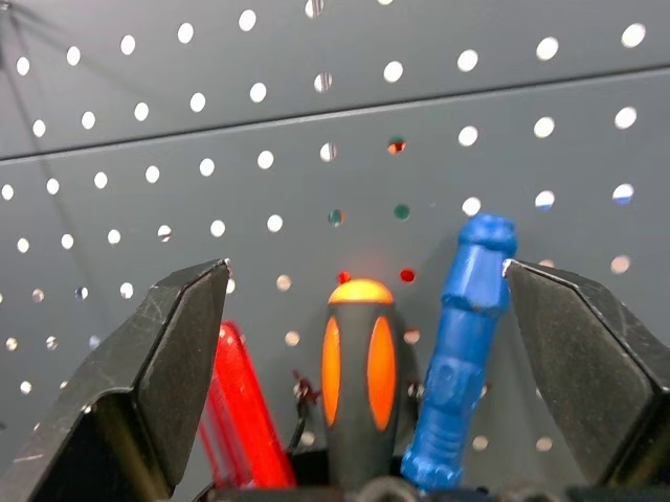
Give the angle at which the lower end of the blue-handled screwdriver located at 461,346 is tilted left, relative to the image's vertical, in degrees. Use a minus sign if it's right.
13
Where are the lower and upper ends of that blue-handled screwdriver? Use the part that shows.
427,490 and 490,214
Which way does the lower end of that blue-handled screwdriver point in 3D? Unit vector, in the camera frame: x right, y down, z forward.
x=-0.23, y=0.97, z=-0.03
